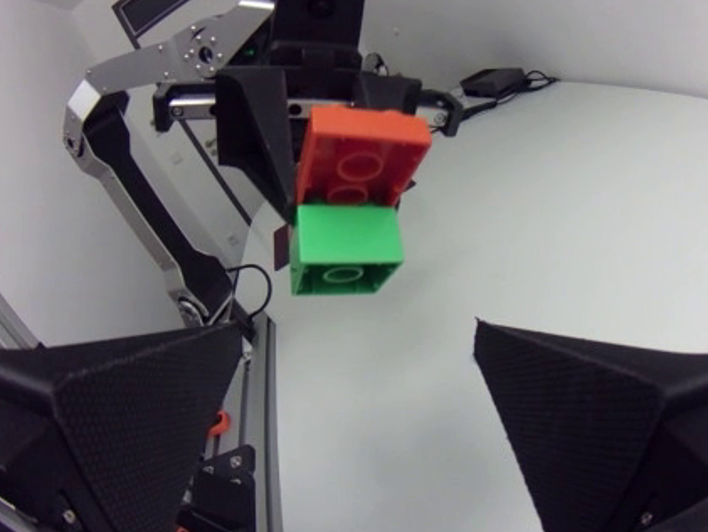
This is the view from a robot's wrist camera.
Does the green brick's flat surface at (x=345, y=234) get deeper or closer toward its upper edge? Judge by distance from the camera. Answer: Deeper.
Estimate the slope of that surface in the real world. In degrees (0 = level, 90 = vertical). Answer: 55°.
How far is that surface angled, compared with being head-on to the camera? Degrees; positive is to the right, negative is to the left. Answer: 9
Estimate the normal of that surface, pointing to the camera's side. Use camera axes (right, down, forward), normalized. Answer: x=0.16, y=-0.32, z=-0.94
